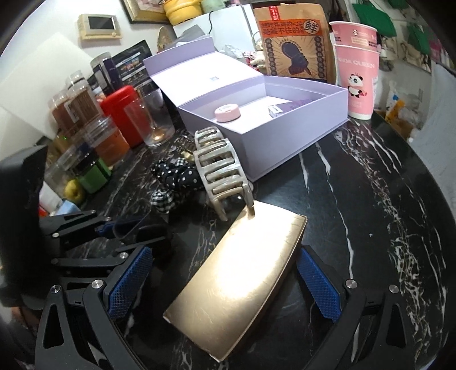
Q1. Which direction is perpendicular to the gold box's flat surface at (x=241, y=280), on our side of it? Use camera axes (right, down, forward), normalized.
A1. (-0.24, -0.68, -0.69)

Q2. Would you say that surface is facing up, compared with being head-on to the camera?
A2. Yep.

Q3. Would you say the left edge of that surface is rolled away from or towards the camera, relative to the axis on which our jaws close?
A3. Away.

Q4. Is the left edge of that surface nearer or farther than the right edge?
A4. Farther.

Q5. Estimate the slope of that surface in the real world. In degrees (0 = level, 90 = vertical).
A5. 2°.

